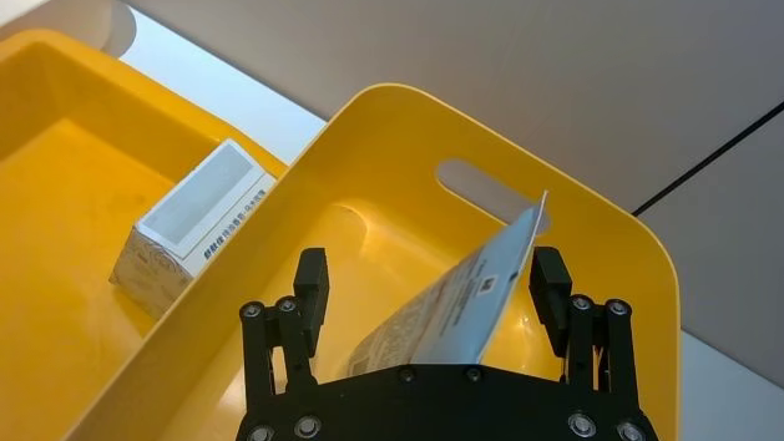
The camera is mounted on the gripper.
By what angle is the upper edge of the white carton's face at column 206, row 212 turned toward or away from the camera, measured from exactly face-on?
20° away from the camera

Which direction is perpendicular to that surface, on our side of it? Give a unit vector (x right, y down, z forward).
(0.50, -0.33, -0.80)

